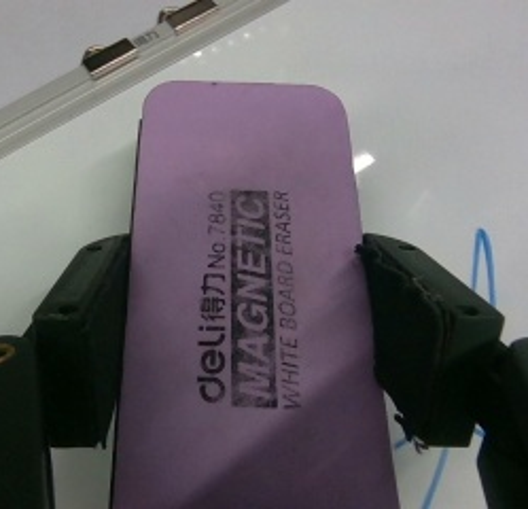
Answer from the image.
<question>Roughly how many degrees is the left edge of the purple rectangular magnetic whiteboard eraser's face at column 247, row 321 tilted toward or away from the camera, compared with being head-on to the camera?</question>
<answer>Toward by 7 degrees</answer>
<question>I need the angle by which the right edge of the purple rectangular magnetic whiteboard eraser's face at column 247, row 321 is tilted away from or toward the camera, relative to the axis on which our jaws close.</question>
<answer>Away by 2 degrees</answer>
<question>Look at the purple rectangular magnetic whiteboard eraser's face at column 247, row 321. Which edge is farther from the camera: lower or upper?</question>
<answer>Upper</answer>
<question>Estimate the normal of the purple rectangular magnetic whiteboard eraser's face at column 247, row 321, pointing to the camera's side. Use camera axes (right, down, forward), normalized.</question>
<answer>[0.16, -0.37, -0.91]</answer>
